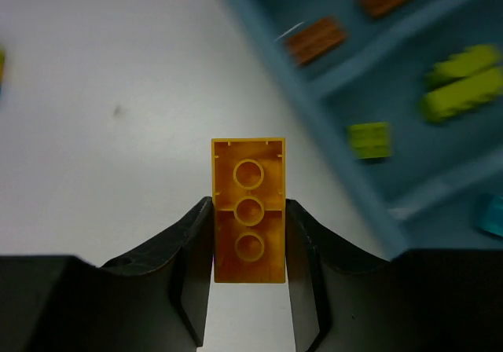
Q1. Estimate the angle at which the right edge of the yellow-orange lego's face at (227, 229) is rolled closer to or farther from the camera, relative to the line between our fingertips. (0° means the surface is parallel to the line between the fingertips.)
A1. 0 degrees

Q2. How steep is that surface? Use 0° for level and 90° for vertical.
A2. 5 degrees

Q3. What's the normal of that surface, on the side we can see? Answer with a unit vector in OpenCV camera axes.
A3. [-0.01, 0.00, -1.00]

